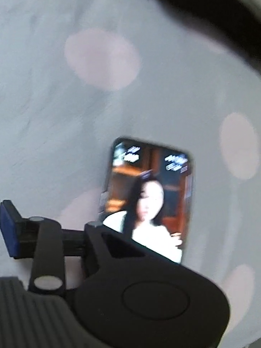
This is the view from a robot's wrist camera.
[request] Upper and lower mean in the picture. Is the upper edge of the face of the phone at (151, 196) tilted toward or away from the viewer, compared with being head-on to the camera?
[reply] away
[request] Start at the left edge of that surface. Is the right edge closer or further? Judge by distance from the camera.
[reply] further
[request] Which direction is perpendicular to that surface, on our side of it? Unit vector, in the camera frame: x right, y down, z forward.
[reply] [0.42, -0.25, -0.87]
